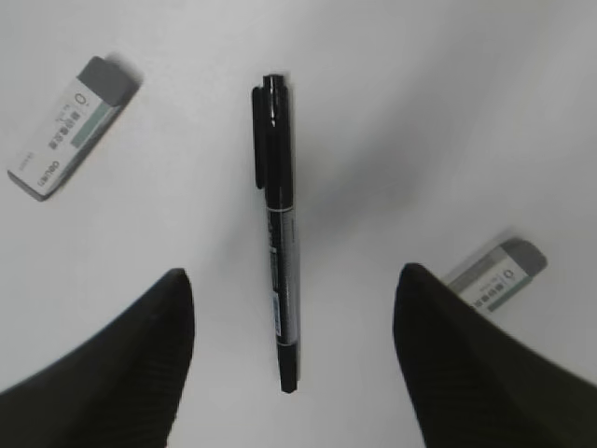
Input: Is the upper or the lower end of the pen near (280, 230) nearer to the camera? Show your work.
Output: Ends: upper (268, 75); lower (291, 392)
Axis, lower to upper (right, down, forward): (-0.05, -0.91, -0.41)
Result: Upper
